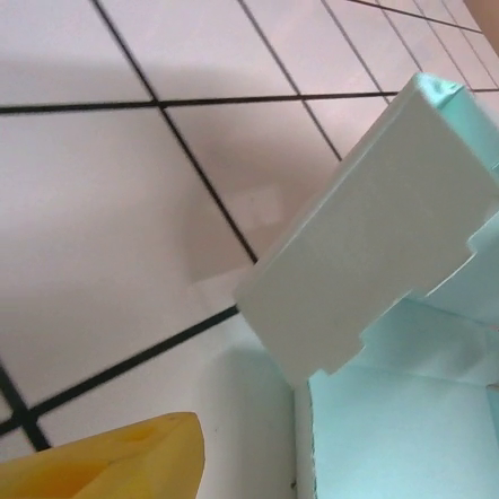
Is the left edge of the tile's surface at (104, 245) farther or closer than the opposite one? closer
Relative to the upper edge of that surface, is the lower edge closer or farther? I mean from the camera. closer
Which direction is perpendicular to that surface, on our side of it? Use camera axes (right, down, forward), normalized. x=0.47, y=-0.46, z=-0.75
